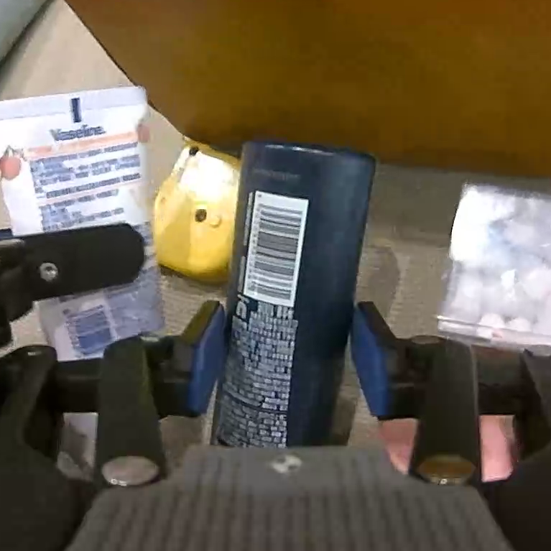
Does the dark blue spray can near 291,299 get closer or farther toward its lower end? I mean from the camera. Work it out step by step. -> Ends: lower 274,452; upper 308,145
Axis, upper to lower (right, down, forward): [-0.10, 0.96, 0.25]
Result: Farther.
